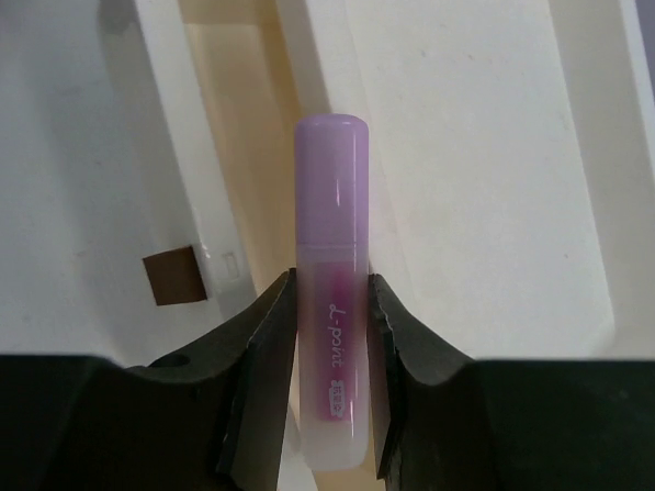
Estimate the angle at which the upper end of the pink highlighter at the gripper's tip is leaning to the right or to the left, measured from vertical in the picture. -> 0°
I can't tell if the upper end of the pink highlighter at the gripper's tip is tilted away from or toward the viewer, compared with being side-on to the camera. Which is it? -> toward
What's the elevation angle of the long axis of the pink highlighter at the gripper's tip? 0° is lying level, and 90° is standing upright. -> 7°
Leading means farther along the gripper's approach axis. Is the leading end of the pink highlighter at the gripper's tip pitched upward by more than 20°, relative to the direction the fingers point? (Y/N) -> Y
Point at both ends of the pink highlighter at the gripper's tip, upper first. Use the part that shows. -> (330, 114) and (330, 470)
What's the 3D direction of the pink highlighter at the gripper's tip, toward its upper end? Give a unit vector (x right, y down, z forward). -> [0.00, -1.00, -0.08]
